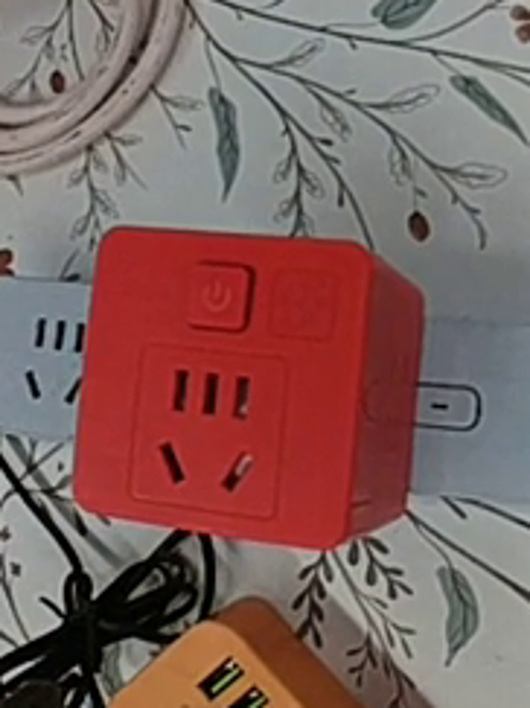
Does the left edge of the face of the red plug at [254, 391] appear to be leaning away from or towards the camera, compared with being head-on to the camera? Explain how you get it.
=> Normal (right, down, forward): [-0.32, -0.07, -0.95]
Result: away from the camera
